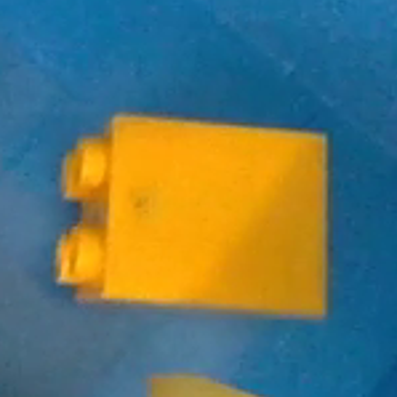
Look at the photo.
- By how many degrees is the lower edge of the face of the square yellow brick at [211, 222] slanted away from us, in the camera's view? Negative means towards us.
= -5
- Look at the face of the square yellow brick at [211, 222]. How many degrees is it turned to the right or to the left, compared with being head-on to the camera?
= To the right by 15 degrees
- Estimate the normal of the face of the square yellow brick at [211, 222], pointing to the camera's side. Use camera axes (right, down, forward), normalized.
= x=0.25, y=-0.10, z=-0.96
